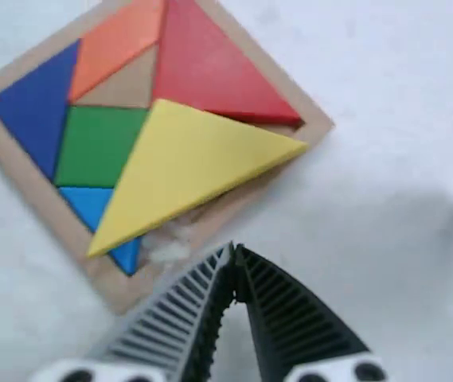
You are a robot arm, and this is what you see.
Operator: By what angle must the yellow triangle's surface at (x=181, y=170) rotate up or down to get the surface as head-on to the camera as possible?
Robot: Turn it down by 18°
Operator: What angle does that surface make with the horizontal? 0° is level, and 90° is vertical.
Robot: 1°
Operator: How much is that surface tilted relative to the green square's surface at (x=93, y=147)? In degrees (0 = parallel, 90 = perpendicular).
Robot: 1°
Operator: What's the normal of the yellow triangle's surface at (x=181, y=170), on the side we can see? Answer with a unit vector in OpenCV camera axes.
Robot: x=-0.06, y=-0.25, z=-0.97
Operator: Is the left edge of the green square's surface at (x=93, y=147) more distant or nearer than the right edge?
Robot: More distant
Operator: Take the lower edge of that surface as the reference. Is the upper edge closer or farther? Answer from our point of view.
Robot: Farther
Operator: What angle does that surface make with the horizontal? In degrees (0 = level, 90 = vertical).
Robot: 1°
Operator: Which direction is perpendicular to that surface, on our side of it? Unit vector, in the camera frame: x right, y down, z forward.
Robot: x=-0.07, y=-0.23, z=-0.97
